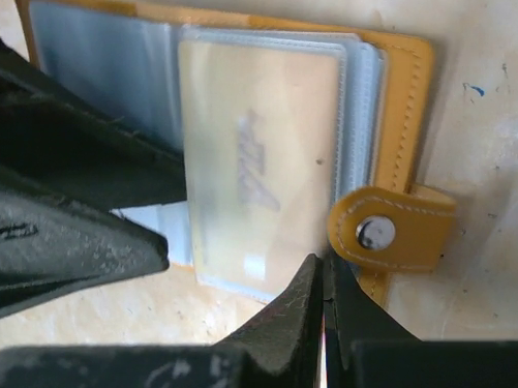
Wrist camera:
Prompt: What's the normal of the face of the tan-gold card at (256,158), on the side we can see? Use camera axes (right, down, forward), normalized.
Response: x=-0.48, y=0.33, z=-0.81

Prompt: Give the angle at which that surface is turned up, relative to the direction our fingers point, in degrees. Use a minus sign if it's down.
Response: 28

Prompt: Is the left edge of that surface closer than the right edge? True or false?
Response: False

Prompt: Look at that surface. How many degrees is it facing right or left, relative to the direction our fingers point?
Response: 22° left

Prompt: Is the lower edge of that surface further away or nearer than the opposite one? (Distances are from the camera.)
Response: Further away

